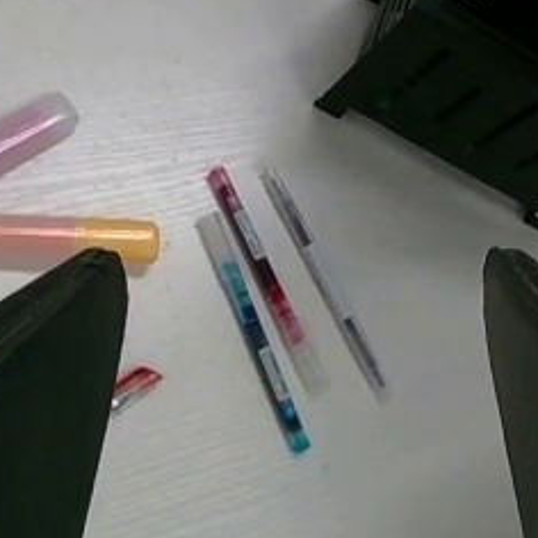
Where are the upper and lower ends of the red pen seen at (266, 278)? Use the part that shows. (215, 167) and (319, 392)
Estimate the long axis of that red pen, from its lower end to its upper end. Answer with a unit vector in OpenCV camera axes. x=-0.43, y=-0.90, z=0.03
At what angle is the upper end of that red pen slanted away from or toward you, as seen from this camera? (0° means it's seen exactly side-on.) 1 deg away
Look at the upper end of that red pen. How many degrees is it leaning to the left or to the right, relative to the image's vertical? 25 deg left
